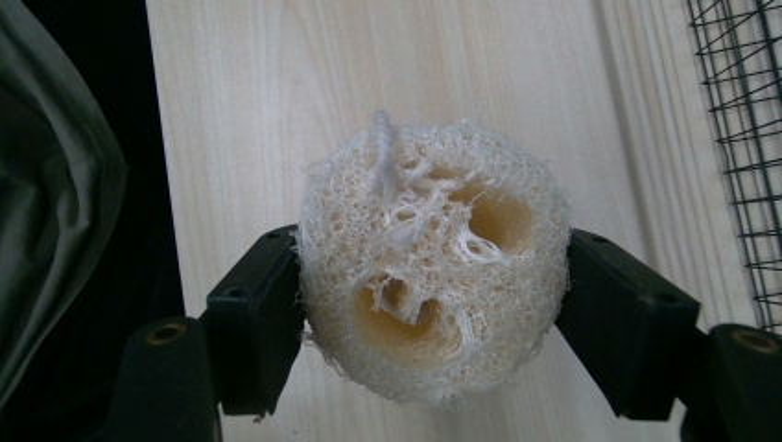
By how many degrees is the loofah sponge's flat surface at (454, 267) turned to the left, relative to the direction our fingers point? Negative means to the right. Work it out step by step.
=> Normal (right, down, forward): (0.07, 0.07, -1.00)
Fingers: (-0.01, -0.29, 0.96)
Result: -3
